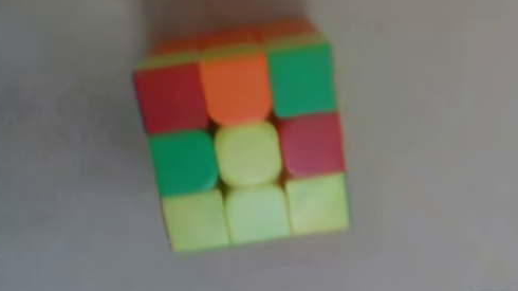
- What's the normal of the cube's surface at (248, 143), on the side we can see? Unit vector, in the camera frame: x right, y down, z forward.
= (0.07, 0.23, -0.97)
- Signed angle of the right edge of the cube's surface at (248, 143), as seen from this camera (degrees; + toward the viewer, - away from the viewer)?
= -3
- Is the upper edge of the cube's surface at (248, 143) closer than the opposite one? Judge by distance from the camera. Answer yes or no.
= Yes.
